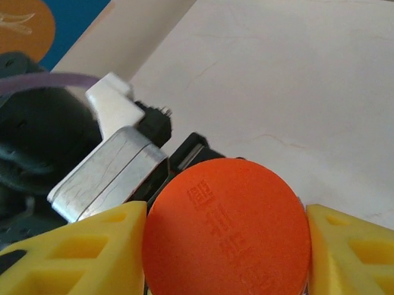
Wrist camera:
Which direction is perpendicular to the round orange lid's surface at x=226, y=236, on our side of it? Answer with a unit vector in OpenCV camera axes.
[-0.12, -0.36, -0.93]
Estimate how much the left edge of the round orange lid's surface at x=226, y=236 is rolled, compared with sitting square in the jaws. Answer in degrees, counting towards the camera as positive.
-2
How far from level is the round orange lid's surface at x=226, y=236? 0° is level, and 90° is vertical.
26°
